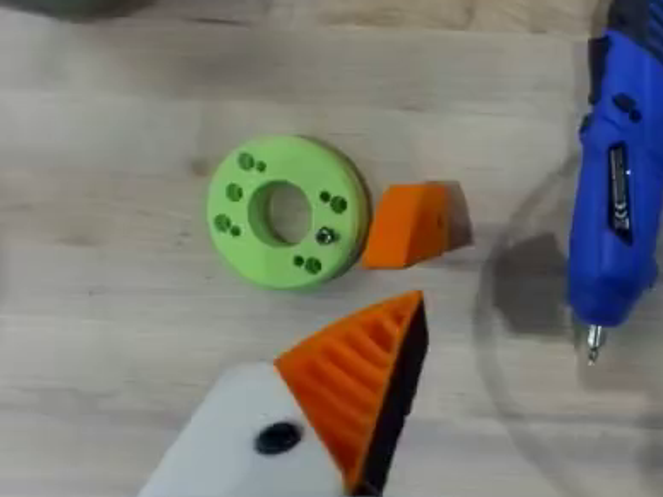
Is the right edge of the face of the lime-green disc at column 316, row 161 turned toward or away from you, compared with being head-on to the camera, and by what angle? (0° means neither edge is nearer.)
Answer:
24 degrees toward
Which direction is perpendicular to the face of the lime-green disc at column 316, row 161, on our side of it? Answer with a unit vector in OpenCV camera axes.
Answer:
x=-0.39, y=0.08, z=-0.92
